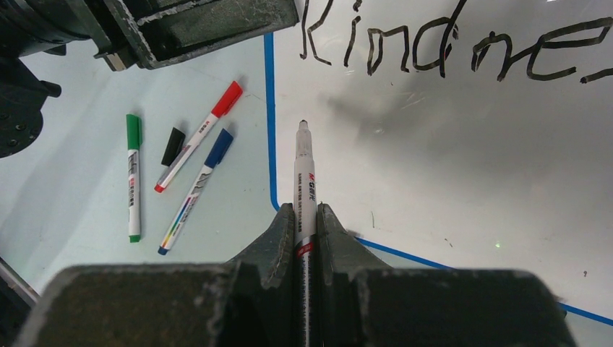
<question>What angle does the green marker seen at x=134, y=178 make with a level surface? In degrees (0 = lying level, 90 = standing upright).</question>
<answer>1°</answer>
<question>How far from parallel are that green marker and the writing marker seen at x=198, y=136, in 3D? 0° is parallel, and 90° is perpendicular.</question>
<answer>46°</answer>
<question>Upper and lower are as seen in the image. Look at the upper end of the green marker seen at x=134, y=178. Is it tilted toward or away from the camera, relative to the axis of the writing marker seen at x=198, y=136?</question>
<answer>Away from the camera</answer>
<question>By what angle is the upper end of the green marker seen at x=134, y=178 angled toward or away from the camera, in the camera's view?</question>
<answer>14° away from the camera</answer>
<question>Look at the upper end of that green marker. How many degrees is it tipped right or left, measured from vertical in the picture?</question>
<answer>0°</answer>
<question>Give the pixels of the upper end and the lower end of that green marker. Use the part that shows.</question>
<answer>x=134, y=114 and x=134, y=242</answer>
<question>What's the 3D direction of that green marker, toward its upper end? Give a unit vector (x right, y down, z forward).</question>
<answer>(-0.12, -0.97, 0.22)</answer>
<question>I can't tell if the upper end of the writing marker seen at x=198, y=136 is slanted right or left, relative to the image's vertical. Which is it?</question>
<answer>Right</answer>
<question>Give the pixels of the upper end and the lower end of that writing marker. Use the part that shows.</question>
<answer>x=239, y=85 and x=155, y=190</answer>
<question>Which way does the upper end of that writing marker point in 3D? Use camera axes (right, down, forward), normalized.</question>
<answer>(0.62, -0.79, 0.02)</answer>
